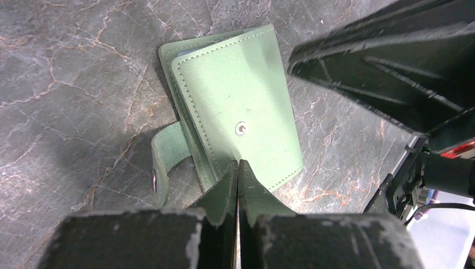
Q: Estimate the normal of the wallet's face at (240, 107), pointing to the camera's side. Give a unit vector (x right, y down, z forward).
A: [0.55, 0.18, -0.81]
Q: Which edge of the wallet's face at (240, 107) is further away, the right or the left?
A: Right.
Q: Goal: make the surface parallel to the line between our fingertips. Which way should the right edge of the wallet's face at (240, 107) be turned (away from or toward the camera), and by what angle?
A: Turn it toward the camera by 34 degrees.
